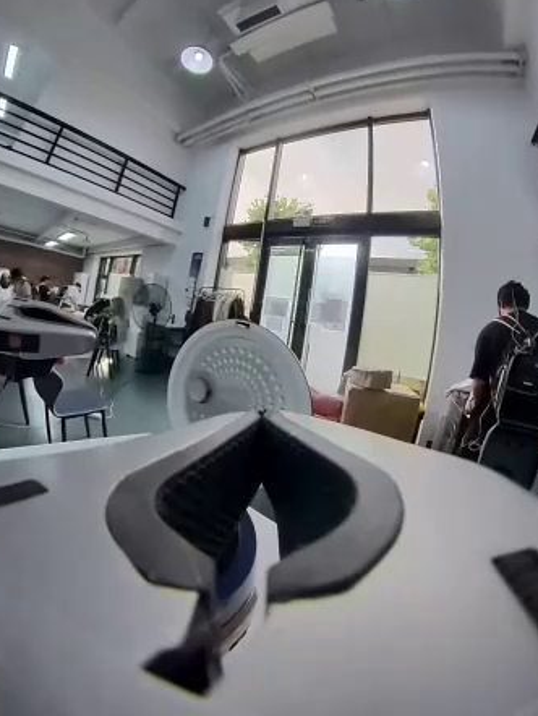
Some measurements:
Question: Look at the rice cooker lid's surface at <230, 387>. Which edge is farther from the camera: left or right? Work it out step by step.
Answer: Normal (right, down, forward): (-0.42, 0.03, -0.91)
Result: the left edge

